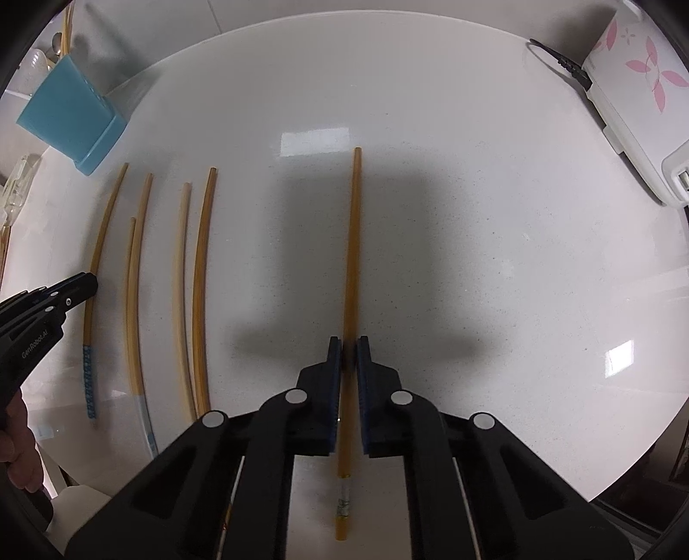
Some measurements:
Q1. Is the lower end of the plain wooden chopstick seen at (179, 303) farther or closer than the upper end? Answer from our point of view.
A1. closer

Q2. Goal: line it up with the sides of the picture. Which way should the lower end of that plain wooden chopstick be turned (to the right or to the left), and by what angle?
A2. turn it to the left by 1°

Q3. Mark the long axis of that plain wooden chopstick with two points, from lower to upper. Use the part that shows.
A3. (193, 422) and (188, 182)

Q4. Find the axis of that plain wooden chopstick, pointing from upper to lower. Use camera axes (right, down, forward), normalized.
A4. (0.11, 0.98, -0.19)

